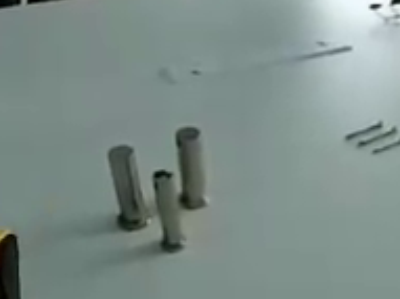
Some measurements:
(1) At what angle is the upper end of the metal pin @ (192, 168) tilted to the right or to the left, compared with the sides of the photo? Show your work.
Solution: Ends: upper (187, 128); lower (196, 208)
Result: to the left by 6 deg
